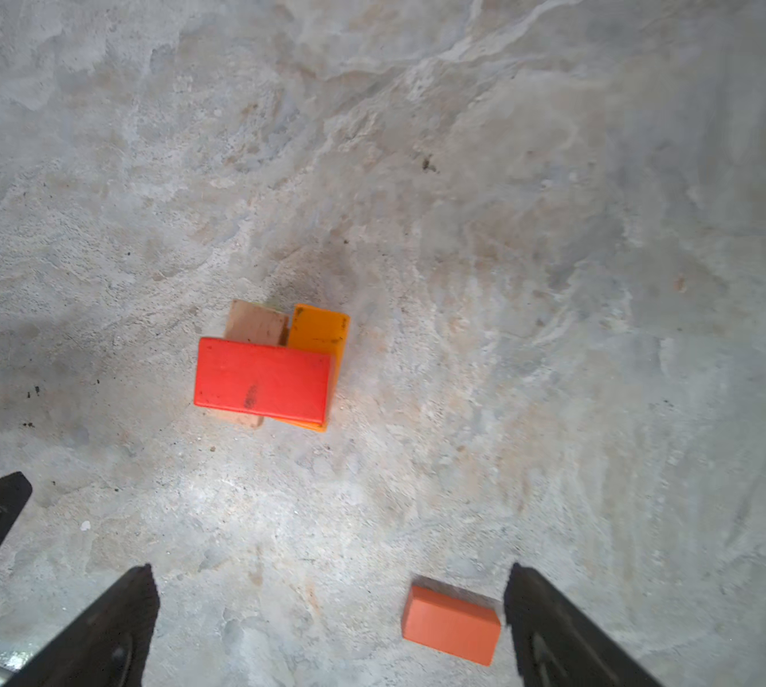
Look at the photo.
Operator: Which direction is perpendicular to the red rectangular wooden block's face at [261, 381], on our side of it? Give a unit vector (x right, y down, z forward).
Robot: (0.05, -0.02, -1.00)
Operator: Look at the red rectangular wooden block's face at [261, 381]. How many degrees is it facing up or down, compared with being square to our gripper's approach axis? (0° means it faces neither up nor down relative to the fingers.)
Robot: 24 degrees up.
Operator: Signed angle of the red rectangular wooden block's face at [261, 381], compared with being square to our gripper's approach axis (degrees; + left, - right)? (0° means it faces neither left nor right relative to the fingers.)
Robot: 6
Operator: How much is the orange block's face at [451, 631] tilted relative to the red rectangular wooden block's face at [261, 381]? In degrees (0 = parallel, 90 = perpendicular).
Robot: 2 degrees.
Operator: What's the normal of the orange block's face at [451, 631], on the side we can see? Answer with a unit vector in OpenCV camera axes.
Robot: (0.05, 0.01, -1.00)
